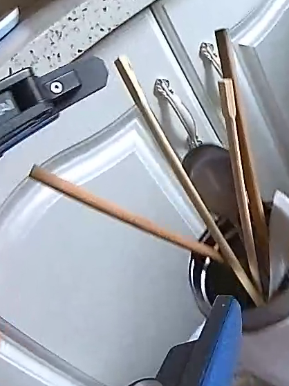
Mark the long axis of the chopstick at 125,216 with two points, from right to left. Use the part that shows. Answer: 222,258 and 30,170
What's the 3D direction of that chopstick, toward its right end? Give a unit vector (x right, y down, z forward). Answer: [0.88, 0.42, 0.23]
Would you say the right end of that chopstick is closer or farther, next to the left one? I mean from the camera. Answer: Farther
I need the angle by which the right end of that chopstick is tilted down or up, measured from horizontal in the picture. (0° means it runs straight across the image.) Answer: 25° down
